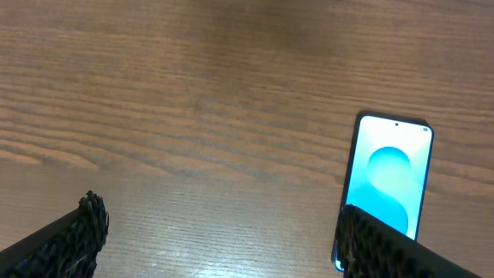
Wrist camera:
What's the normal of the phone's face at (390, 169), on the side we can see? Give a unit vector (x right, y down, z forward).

x=0.04, y=0.01, z=-1.00

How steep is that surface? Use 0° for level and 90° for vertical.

3 degrees

